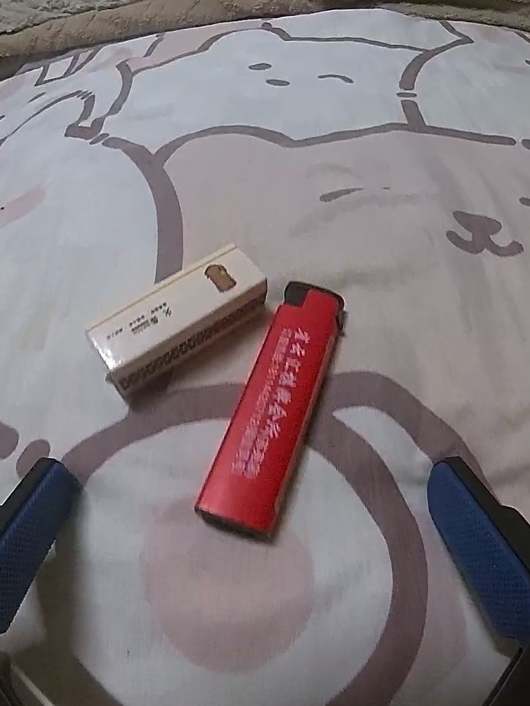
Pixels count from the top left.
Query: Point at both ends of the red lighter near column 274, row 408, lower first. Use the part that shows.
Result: column 226, row 528 and column 320, row 287
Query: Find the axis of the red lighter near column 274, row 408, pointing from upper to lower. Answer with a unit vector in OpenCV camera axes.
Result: [-0.33, 0.77, -0.54]
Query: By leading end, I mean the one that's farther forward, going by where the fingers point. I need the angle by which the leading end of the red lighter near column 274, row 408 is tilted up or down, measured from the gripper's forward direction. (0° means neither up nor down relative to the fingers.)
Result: 39° up
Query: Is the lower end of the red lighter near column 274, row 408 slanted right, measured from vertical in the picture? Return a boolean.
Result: False
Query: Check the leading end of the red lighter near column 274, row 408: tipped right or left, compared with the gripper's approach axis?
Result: Right
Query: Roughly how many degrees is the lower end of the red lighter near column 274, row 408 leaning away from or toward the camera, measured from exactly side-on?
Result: 29° toward the camera
